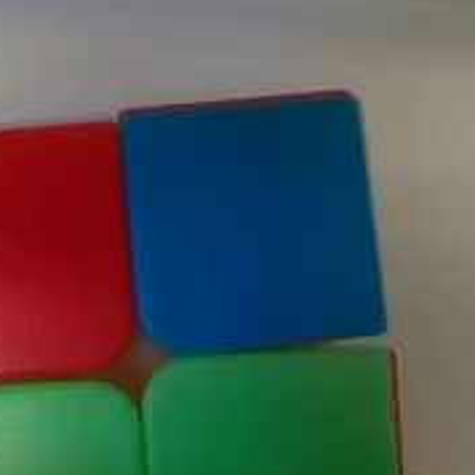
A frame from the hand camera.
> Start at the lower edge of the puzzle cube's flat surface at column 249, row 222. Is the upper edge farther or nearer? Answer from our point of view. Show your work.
Normal (right, down, forward): x=0.09, y=-0.15, z=-0.99
Result: farther
